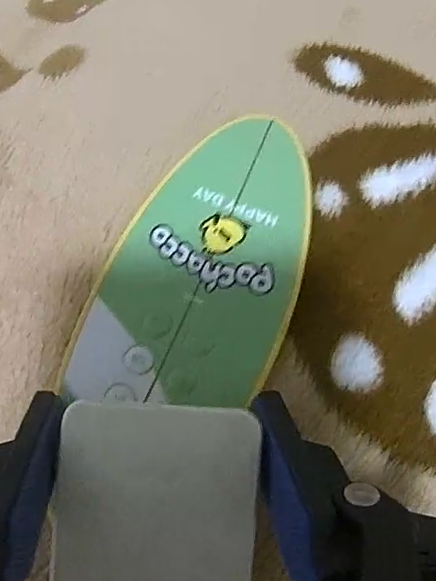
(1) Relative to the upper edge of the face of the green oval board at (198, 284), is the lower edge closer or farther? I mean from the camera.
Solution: Closer.
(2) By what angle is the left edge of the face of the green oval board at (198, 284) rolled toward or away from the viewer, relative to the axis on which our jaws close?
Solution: 6 degrees away from the viewer.
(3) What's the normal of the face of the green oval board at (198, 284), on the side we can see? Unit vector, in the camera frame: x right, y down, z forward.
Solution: [0.02, -0.41, -0.91]
